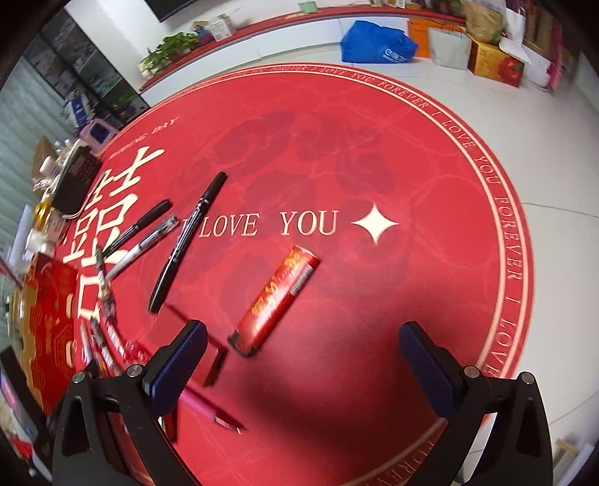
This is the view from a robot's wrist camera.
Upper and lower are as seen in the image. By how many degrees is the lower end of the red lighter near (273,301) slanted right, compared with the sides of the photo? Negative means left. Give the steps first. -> Ends: lower (237,352); upper (309,250)
Result: -35
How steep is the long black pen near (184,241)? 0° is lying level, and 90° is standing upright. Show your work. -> Ends: upper (224,172); lower (151,313)
Axis, lower to upper (right, down, forward): [0.41, -0.88, 0.25]
Up: [-0.27, -0.38, -0.89]
Result: 0°
